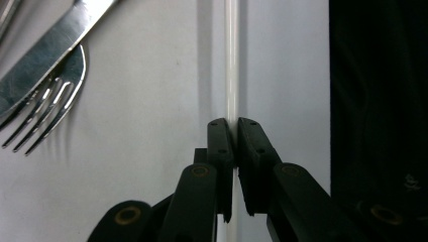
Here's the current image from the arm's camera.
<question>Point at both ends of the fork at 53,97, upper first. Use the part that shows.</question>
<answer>87,49 and 13,151</answer>
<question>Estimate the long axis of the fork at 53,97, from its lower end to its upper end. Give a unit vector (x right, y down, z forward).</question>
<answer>(0.62, -0.78, -0.07)</answer>
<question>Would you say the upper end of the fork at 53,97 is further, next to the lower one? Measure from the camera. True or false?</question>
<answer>False.</answer>
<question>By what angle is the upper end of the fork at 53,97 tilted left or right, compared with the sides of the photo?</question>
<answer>Right by 36 degrees.</answer>
